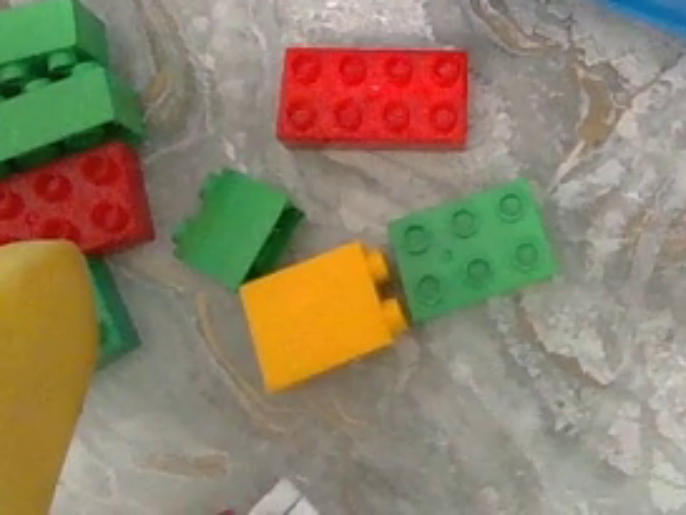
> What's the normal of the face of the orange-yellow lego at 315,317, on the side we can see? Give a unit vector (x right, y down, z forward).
[-0.13, -0.10, -0.99]
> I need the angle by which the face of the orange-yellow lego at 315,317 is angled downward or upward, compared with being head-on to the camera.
up by 3 deg
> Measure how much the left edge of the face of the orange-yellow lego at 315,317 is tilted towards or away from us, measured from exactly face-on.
away by 9 deg
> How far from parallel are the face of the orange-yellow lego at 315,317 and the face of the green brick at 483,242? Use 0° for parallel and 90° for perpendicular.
1 deg
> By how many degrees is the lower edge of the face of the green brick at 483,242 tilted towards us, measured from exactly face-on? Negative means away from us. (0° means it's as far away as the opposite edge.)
6
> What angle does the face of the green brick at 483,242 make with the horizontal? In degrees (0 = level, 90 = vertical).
0 deg
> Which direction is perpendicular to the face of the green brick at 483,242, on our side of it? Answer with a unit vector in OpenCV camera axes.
[-0.14, -0.10, -0.99]
